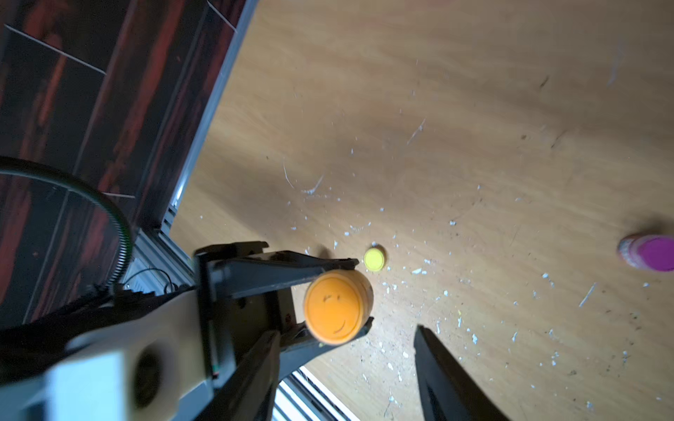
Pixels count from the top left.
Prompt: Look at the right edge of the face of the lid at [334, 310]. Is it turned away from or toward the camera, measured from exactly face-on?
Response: toward

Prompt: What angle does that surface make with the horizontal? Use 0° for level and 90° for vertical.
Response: 12 deg

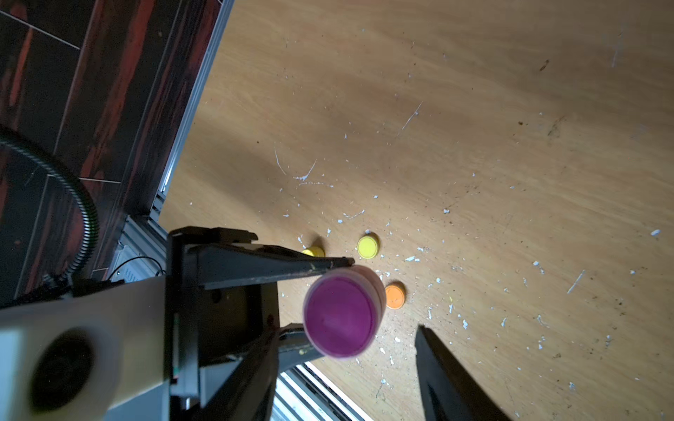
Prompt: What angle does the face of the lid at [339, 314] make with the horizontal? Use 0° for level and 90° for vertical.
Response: 12 deg

